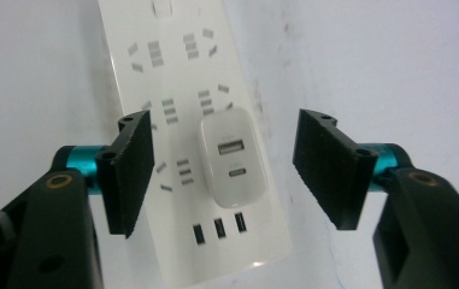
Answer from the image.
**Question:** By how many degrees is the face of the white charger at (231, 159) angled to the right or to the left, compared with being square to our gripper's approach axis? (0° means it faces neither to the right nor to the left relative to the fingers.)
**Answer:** 3° to the right

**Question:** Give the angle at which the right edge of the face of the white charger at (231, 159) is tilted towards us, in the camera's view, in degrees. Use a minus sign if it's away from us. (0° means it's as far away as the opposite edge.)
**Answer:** -10

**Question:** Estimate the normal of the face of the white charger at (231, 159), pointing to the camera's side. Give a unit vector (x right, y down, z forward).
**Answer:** (0.16, -0.14, -0.98)

